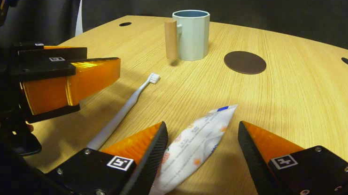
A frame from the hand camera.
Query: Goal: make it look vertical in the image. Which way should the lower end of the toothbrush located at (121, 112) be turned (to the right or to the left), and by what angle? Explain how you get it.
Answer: Ends: lower (92, 152); upper (156, 73)
Result: turn it to the right by 39 degrees
